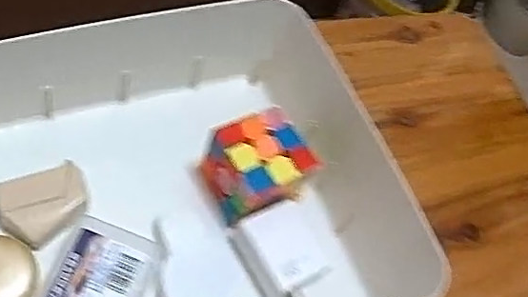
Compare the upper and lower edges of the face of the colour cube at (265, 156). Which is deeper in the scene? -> the upper edge
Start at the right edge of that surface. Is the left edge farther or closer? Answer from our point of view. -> closer
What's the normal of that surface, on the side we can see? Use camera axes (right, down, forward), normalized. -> [0.26, -0.52, -0.81]
